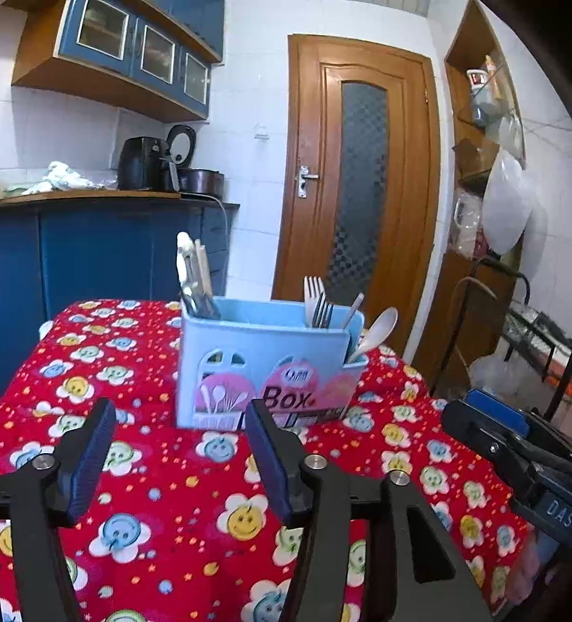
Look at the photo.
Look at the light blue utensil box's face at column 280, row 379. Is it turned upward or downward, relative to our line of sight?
downward
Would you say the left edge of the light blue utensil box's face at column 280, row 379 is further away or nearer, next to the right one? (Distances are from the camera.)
nearer
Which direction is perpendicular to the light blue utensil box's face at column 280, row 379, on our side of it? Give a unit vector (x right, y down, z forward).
[0.37, 0.37, -0.85]
